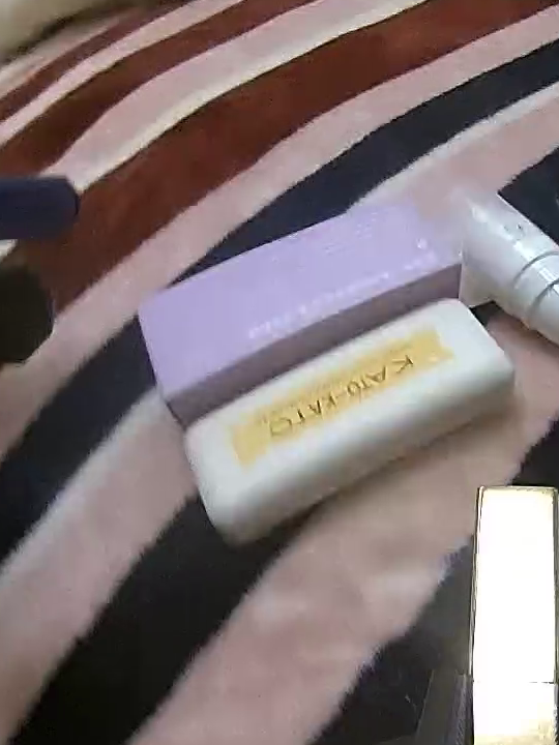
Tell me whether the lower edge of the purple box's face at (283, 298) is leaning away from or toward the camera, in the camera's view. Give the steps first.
Normal (right, down, forward): (-0.24, -0.56, -0.79)
Result: Toward.
